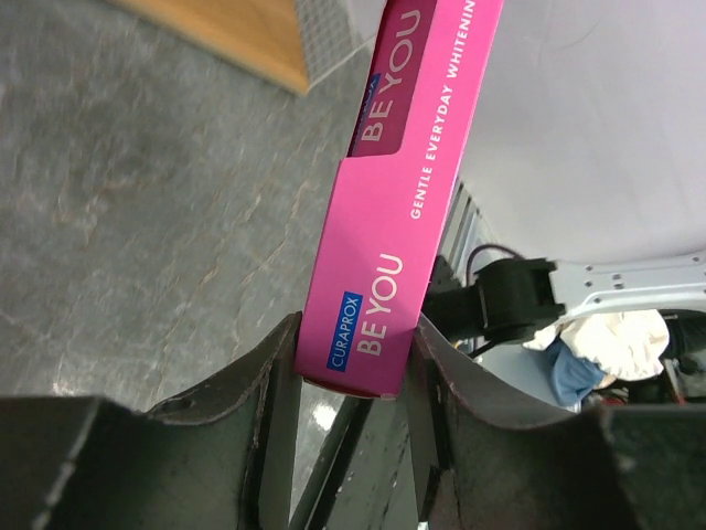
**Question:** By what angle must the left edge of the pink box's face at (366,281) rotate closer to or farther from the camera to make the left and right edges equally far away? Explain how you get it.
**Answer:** Normal (right, down, forward): x=-0.10, y=0.05, z=-0.99
Result: Turn it 4° closer to the camera

